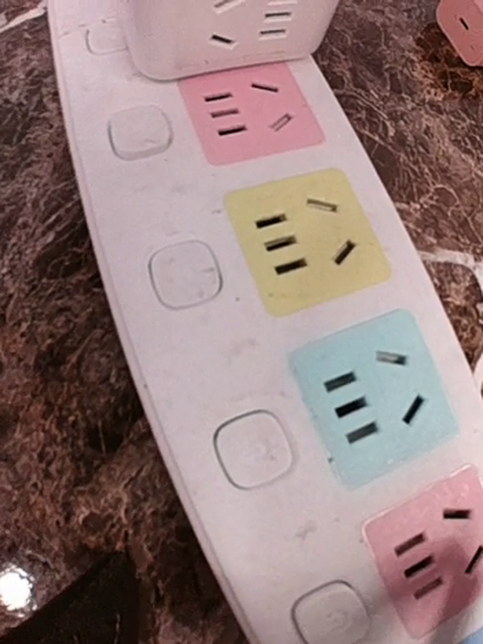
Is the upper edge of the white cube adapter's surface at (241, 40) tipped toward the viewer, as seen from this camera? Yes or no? Yes.
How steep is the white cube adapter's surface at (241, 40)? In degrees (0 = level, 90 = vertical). 87°.
